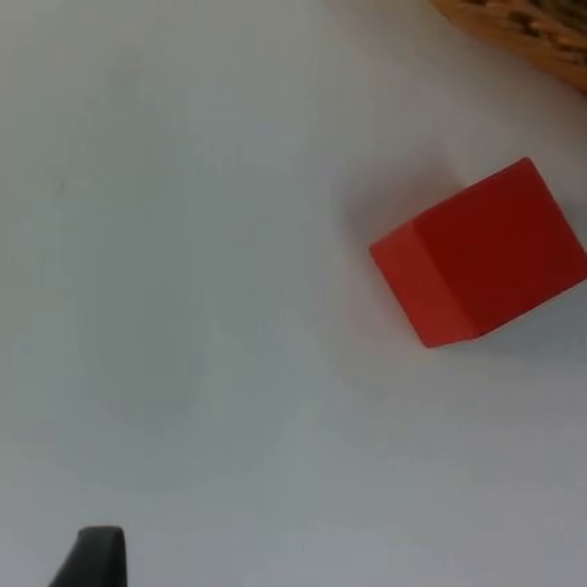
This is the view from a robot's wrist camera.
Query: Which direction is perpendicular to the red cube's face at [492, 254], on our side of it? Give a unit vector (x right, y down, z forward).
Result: [0.19, -0.16, -0.97]
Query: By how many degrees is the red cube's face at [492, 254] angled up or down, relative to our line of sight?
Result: 12° up
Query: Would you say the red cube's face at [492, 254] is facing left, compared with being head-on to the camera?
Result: Nope
